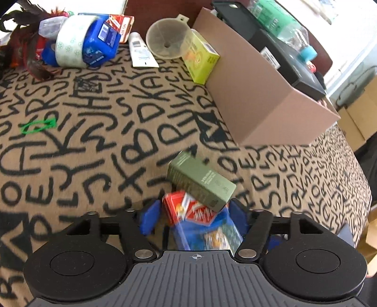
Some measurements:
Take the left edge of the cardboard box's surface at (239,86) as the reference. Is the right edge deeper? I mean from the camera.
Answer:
no
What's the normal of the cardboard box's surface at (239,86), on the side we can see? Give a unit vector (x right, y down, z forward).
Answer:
(-0.88, 0.07, -0.47)
